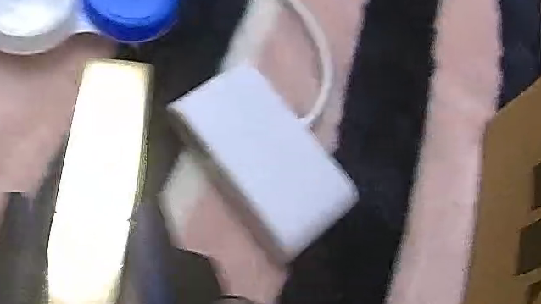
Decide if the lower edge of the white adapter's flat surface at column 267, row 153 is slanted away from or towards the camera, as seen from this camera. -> towards
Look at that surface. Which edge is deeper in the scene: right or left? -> right
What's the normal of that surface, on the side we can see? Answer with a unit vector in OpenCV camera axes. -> x=0.27, y=-0.35, z=-0.89
